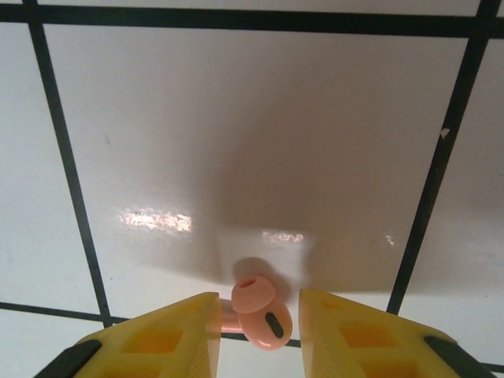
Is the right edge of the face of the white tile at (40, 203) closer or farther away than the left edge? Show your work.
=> Normal (right, down, forward): [-0.12, 0.42, -0.90]
Result: closer
